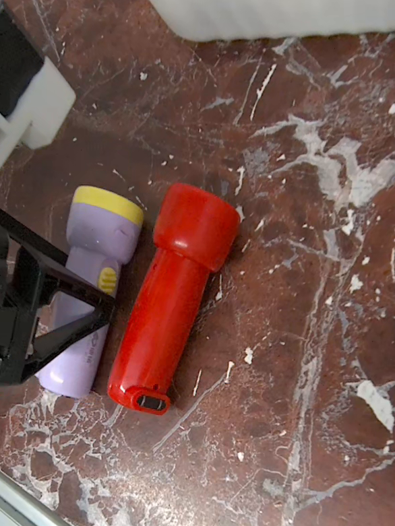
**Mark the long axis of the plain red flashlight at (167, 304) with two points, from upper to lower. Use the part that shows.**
(209, 193) and (127, 407)

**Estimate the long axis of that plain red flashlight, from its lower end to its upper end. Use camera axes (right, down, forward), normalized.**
[0.39, -0.92, 0.09]

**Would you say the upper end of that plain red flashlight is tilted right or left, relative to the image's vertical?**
Right.

